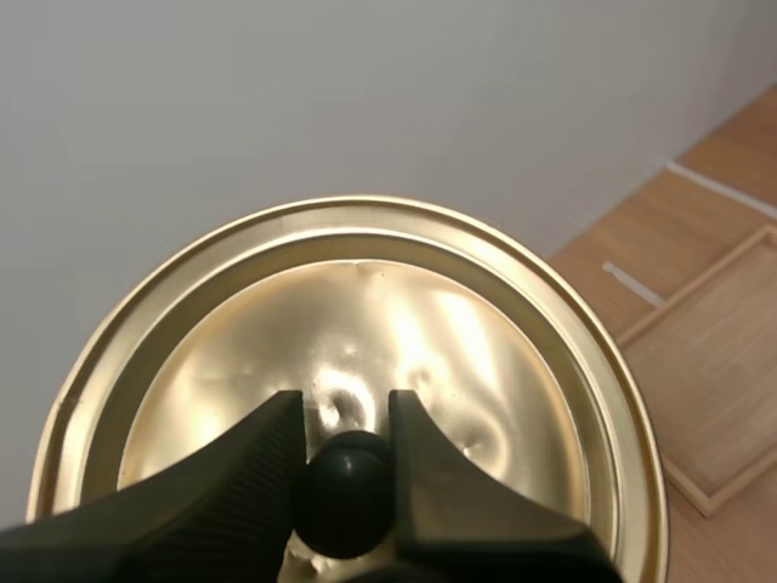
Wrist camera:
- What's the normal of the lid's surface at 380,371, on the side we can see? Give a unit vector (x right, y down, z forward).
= x=-0.04, y=-0.20, z=-0.98
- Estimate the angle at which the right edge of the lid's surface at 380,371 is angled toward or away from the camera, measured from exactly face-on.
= 3 deg toward
